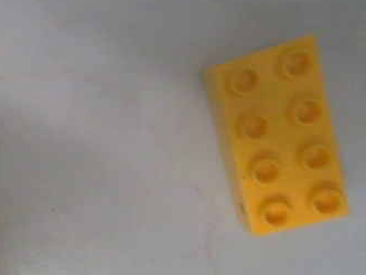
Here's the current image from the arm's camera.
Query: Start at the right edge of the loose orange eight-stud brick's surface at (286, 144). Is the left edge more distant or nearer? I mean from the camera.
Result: Nearer
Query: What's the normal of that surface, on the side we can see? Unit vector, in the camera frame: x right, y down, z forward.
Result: x=0.16, y=0.08, z=-0.98
